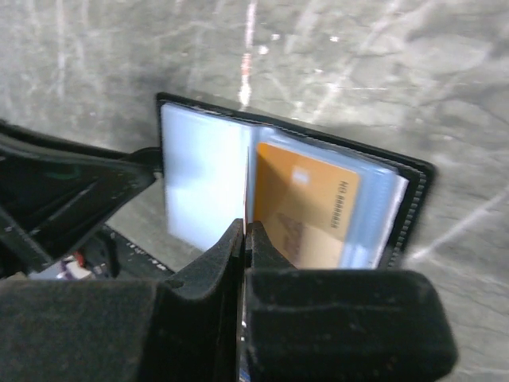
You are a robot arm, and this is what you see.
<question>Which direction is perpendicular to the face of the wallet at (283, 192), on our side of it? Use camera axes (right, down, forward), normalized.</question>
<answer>[-0.55, 0.35, -0.76]</answer>
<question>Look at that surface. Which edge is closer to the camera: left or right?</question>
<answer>Right.</answer>
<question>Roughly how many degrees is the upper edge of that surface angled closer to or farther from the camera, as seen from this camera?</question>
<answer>24° closer.</answer>
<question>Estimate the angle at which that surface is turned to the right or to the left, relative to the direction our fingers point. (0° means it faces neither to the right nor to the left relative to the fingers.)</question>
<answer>35° left.</answer>
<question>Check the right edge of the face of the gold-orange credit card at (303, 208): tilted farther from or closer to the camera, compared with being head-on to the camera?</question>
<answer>Closer.</answer>
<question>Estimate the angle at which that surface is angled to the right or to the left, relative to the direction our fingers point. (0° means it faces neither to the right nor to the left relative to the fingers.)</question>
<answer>33° left.</answer>
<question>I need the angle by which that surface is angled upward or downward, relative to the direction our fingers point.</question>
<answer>26° up.</answer>
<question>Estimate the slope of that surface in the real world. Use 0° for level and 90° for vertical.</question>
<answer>3°.</answer>
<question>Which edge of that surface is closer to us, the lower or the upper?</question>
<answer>Upper.</answer>
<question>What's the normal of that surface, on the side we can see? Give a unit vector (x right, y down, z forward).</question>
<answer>[-0.53, 0.37, -0.77]</answer>
